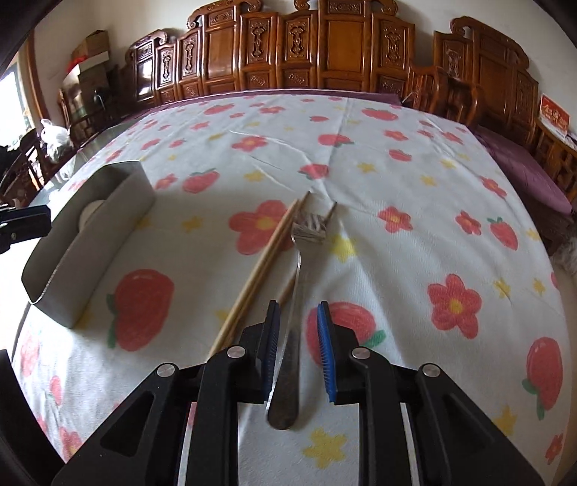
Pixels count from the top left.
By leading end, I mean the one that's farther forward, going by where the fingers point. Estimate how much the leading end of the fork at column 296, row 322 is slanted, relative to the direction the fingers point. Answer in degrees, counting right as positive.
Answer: 9
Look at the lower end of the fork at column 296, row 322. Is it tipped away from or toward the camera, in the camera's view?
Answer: Toward the camera.
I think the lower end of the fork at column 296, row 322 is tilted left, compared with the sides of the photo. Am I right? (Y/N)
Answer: Y
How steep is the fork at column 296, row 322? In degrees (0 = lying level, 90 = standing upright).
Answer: 1 deg.
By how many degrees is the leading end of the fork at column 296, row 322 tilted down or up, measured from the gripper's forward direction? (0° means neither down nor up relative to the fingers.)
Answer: Up by 37 deg.
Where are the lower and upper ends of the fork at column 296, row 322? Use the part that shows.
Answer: column 279, row 429 and column 312, row 212
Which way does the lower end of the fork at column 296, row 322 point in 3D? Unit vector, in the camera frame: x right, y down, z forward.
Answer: [-0.16, 0.75, -0.64]
